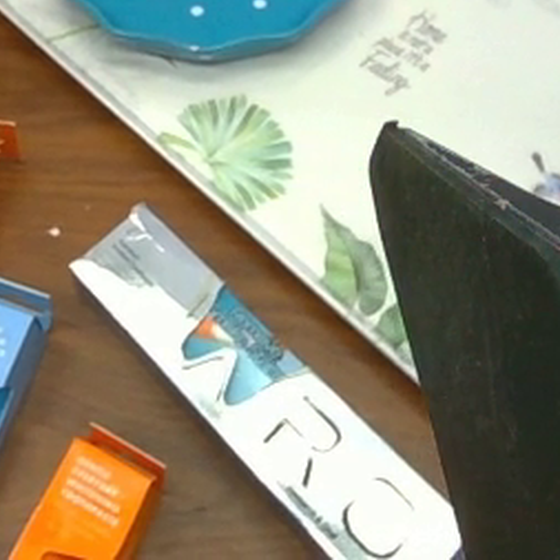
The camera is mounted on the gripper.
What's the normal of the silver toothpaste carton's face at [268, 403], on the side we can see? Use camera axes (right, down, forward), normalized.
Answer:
[0.06, -0.37, -0.93]
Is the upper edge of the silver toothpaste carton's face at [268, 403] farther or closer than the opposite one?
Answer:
farther
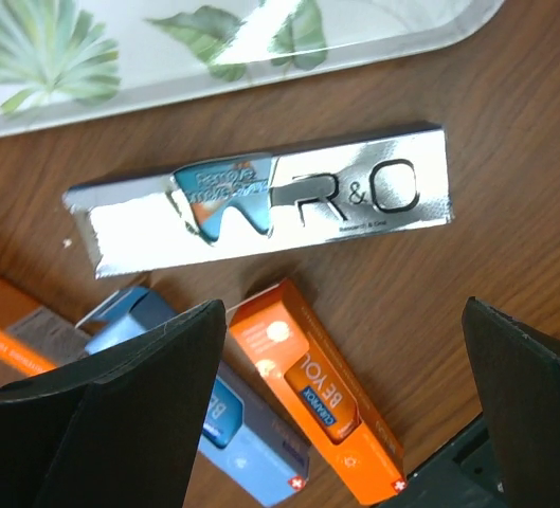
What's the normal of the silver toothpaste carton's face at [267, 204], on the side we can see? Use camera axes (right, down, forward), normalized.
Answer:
[-0.13, 0.30, -0.94]
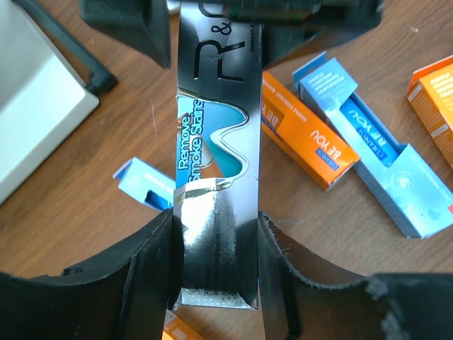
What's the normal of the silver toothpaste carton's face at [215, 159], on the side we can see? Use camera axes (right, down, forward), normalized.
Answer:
[-0.02, -0.13, -0.99]
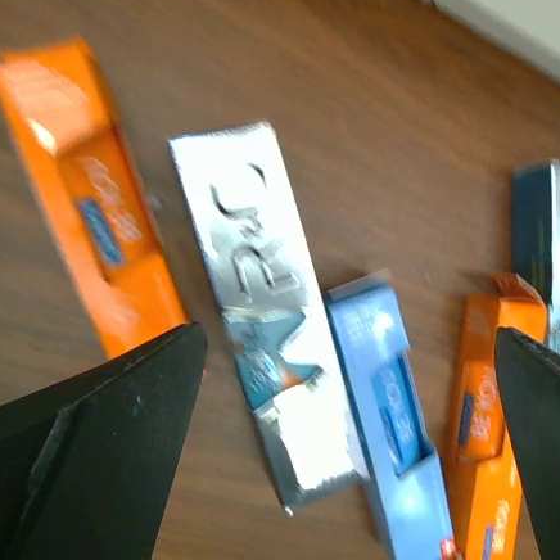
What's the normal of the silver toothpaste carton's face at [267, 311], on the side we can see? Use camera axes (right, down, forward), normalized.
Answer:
[0.12, 0.12, -0.99]
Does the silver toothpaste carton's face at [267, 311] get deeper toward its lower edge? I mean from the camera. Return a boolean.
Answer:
true
